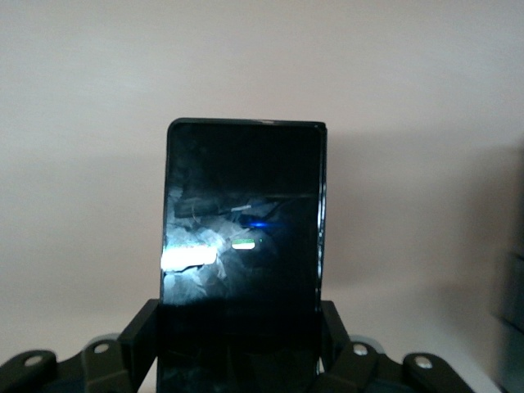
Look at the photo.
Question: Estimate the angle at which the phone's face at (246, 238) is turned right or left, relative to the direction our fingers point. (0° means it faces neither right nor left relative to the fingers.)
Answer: 0 degrees.

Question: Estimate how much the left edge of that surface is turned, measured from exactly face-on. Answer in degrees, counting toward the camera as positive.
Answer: -3

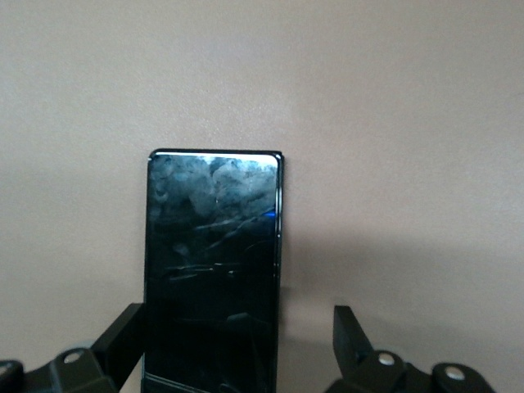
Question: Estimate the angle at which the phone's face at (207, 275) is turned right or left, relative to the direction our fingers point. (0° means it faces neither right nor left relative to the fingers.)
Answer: Left by 6 degrees.

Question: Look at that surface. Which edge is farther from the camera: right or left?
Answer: Left.

